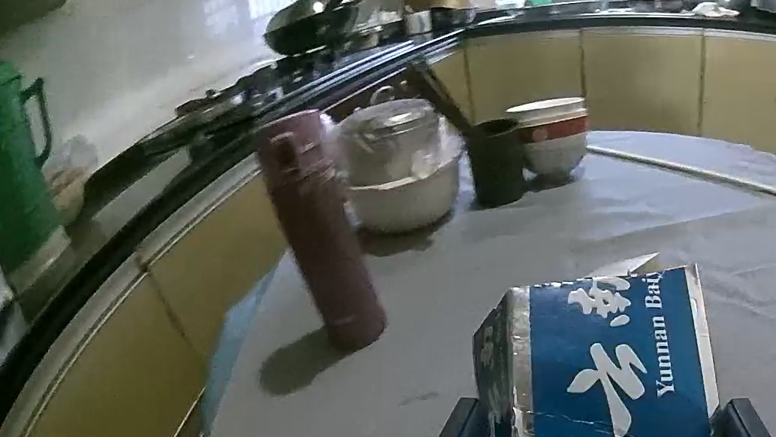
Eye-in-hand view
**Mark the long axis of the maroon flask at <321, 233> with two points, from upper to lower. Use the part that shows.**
<288, 115> and <364, 347>

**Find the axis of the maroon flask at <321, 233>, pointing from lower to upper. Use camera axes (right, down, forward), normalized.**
x=-0.24, y=-0.88, z=-0.42

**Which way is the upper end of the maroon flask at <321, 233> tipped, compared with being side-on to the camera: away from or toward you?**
toward

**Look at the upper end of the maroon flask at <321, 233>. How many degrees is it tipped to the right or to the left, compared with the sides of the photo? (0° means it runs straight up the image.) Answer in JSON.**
{"direction": "left", "degrees": 18}

